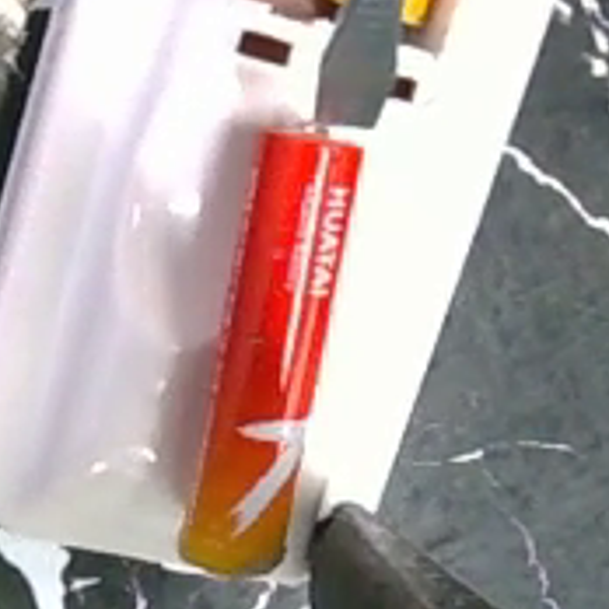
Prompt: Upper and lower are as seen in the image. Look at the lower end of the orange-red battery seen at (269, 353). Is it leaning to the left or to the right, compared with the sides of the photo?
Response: To the left

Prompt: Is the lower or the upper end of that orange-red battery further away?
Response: The lower end

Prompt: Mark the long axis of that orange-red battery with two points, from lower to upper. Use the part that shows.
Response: (227, 575) and (310, 130)

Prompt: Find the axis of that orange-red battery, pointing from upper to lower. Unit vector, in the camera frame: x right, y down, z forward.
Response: (-0.18, 0.96, 0.22)

